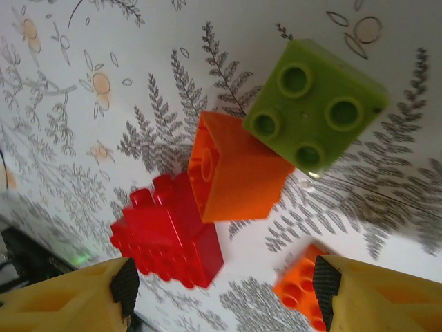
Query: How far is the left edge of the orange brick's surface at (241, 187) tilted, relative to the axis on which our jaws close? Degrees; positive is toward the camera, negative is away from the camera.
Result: 16
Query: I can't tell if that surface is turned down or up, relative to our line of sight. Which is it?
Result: Down
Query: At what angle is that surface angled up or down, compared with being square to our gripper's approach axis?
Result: Down by 13°
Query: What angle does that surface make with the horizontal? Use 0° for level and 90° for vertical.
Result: 46°
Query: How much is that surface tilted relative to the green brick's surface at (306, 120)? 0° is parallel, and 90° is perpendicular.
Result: 48°
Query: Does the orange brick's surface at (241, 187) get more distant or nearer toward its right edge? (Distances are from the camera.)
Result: More distant
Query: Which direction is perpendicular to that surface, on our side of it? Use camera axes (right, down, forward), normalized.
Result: [0.28, 0.59, -0.75]
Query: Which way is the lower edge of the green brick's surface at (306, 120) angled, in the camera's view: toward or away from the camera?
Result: Away from the camera
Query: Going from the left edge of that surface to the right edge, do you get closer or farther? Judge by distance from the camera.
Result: Closer
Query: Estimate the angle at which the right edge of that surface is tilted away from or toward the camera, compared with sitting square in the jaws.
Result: Toward the camera by 29°
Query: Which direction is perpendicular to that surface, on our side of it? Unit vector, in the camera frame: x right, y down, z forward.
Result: [-0.48, 0.31, -0.82]
